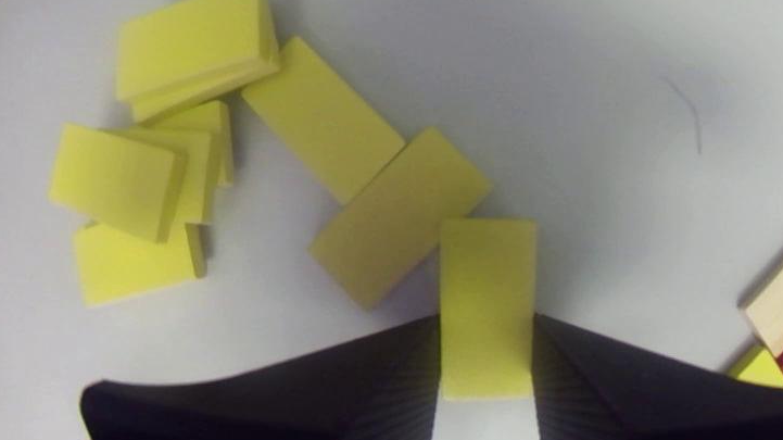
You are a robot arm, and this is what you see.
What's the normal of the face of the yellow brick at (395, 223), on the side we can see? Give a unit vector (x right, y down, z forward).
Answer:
(-0.14, -0.04, -0.99)
